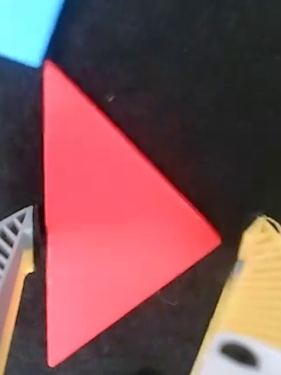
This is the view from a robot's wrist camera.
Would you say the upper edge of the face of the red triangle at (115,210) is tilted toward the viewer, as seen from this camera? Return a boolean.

True

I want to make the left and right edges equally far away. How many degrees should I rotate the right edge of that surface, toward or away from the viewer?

Turn it 6° toward the viewer.

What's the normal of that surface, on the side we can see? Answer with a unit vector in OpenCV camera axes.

(0.16, 0.38, -0.91)

